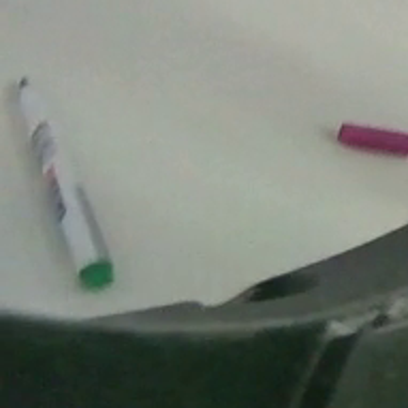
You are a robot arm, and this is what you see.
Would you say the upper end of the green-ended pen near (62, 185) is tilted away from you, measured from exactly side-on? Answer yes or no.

Yes.

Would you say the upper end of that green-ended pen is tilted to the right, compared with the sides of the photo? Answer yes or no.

No.

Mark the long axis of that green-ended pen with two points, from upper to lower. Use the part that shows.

(20, 80) and (103, 287)

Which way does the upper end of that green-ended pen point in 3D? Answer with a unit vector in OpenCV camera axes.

x=-0.30, y=-0.66, z=0.69

